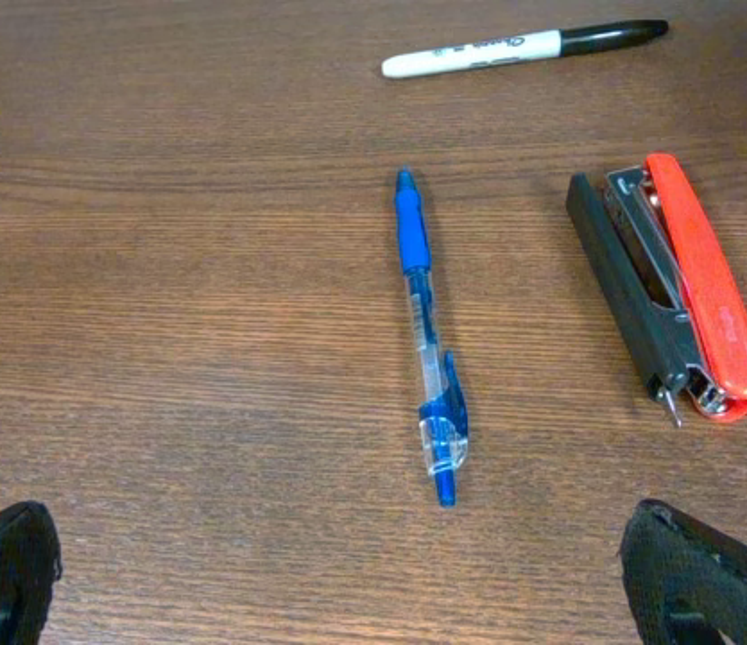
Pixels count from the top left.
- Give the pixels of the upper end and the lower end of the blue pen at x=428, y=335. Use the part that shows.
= x=400, y=170 and x=457, y=505
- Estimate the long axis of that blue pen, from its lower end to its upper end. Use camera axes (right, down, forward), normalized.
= (-0.10, -0.87, 0.48)
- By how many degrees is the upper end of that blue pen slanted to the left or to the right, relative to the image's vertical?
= to the left by 10 degrees
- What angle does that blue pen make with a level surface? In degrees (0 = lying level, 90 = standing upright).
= 2 degrees
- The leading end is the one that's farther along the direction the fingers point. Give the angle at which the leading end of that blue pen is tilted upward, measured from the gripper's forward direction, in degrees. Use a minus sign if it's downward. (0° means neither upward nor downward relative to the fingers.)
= 35
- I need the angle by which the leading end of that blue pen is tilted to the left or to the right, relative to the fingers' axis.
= to the left by 6 degrees
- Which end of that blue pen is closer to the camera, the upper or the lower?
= the lower end
